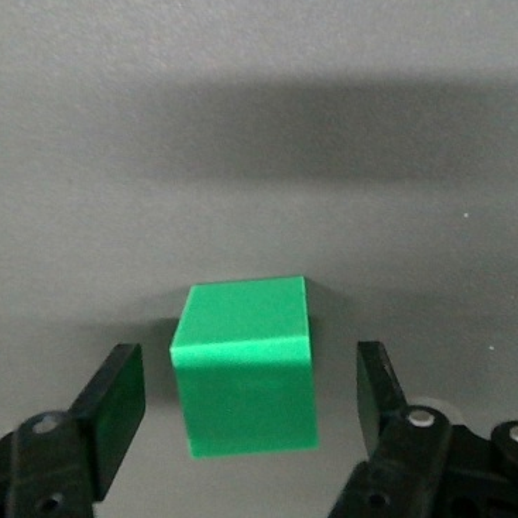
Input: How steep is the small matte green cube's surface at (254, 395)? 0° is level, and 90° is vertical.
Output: 3 degrees
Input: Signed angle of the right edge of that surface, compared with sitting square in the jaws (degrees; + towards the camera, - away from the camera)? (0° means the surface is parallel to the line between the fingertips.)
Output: -1
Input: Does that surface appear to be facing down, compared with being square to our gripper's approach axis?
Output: yes
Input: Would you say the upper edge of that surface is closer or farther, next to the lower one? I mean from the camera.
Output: closer
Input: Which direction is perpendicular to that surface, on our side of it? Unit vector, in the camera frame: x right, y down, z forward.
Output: [-0.02, 0.36, -0.93]
